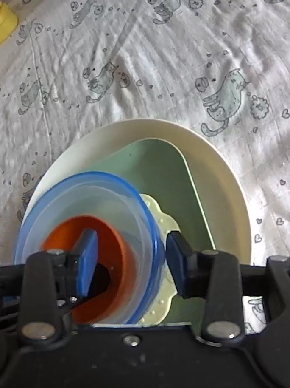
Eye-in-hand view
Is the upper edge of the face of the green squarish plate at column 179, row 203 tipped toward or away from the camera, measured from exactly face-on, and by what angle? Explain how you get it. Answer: Normal (right, down, forward): x=-0.70, y=-0.12, z=-0.70
Result: Away from the camera by 7 deg
